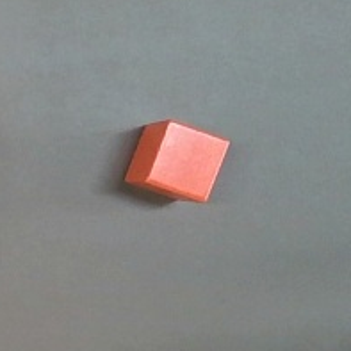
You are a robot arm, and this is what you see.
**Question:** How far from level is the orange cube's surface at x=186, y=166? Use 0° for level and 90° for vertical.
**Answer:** 1 degree

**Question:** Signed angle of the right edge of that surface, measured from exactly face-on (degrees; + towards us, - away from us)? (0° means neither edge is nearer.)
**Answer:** -24

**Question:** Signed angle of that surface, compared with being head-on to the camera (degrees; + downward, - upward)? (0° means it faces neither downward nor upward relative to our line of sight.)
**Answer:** 0

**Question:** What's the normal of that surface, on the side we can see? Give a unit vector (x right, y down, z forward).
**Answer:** [0.39, 0.01, -0.92]

